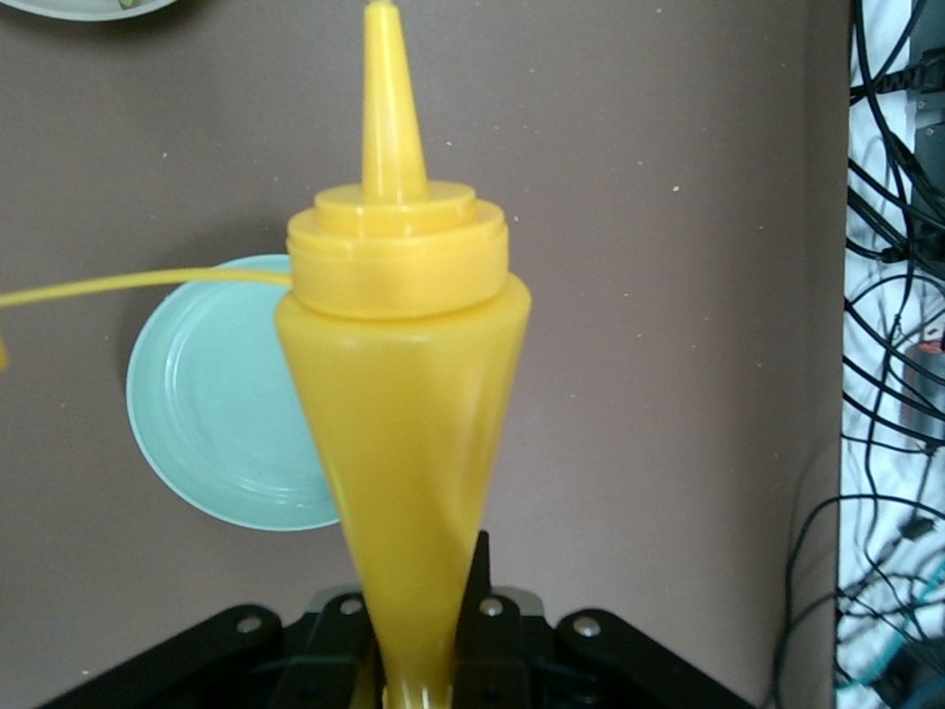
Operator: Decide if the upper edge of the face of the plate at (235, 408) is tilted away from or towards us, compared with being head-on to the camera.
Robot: Towards
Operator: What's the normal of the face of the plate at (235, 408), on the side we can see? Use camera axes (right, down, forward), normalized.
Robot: (0.23, 0.32, -0.92)
